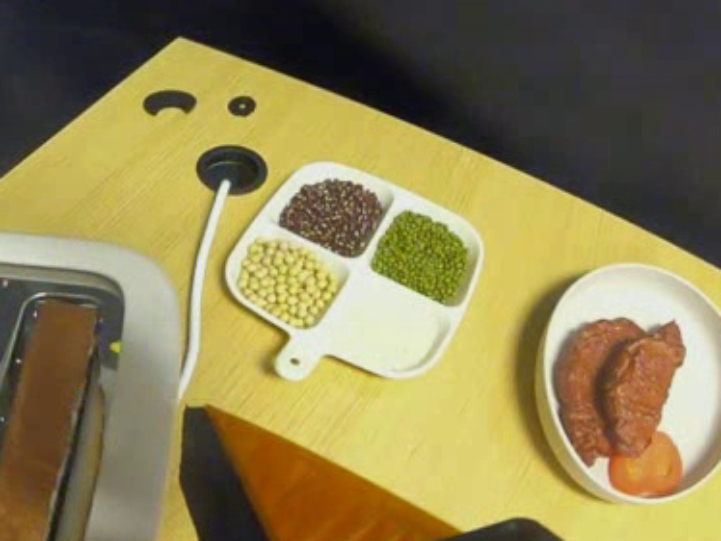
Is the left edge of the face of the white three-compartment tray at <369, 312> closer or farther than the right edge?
Closer.
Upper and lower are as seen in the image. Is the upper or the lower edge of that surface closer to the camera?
The lower edge.
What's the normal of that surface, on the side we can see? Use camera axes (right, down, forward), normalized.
x=0.24, y=-0.55, z=-0.80
